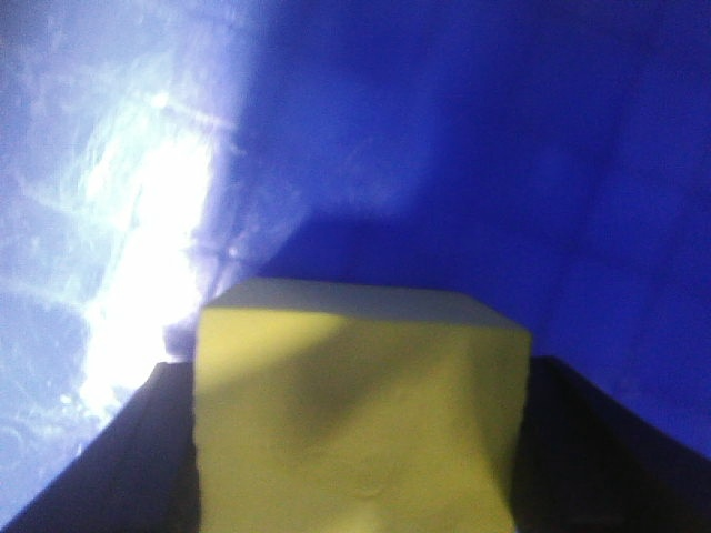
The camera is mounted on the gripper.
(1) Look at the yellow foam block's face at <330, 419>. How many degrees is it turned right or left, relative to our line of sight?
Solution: 0°
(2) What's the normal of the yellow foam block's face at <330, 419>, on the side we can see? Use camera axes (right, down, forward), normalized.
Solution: (0.05, 0.04, -1.00)
